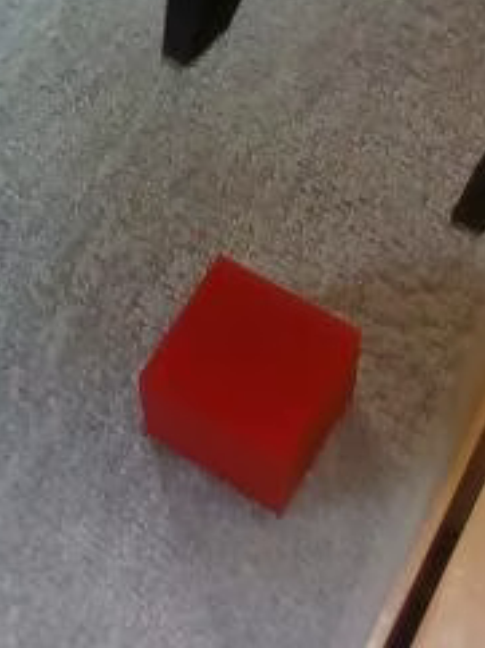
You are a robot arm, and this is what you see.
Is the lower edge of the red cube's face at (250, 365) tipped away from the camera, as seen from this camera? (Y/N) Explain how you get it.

Normal (right, down, forward): (0.03, -0.38, -0.93)
Result: N

